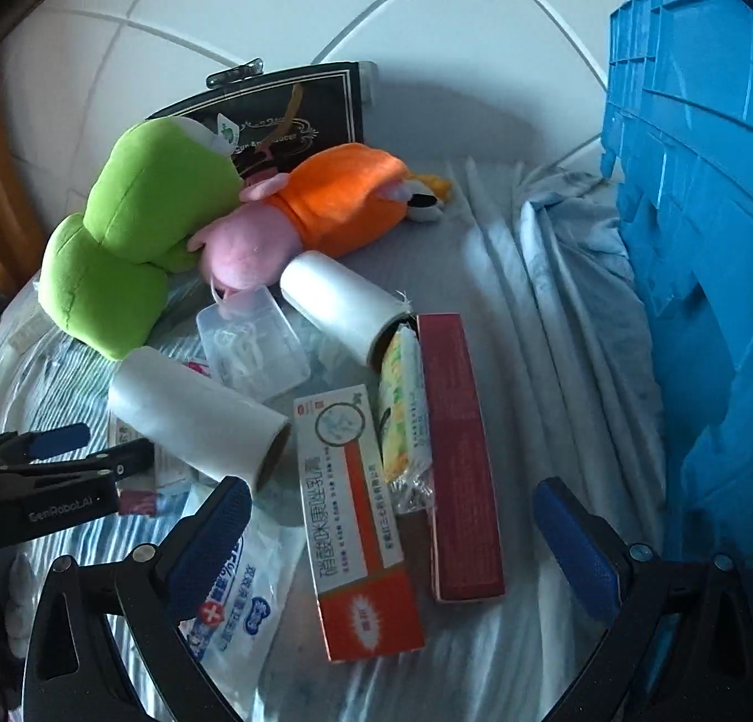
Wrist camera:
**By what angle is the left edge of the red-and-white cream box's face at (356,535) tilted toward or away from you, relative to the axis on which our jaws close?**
4° away from me.

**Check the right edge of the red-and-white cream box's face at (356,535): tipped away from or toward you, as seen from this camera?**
Toward me.

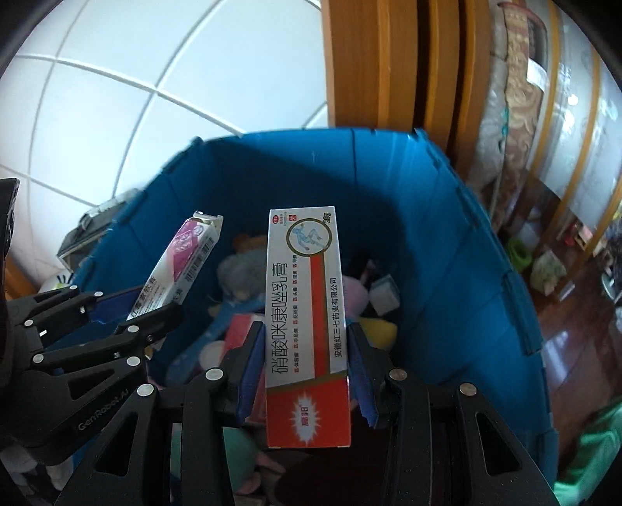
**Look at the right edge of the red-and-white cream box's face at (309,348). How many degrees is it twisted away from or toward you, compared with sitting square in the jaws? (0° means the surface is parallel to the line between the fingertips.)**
4° toward me.

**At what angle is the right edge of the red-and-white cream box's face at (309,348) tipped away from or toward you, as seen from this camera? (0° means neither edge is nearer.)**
4° toward me.

